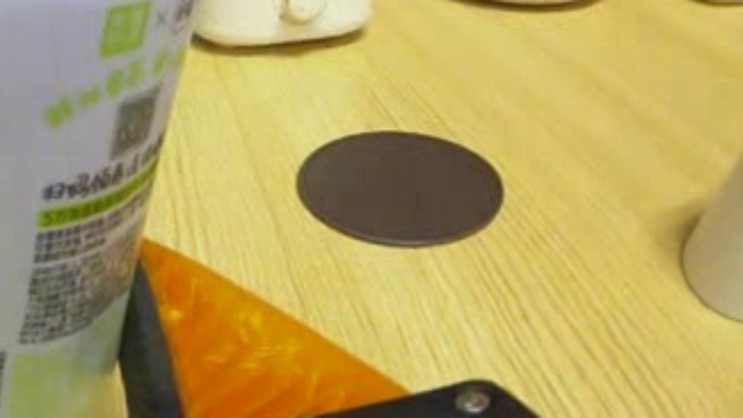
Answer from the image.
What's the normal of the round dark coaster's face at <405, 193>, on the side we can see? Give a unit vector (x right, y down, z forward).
(0.18, -0.69, -0.70)
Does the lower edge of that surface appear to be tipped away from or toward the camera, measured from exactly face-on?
Toward the camera
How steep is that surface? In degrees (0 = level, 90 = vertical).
2 degrees
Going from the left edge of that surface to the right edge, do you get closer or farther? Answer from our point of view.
Farther
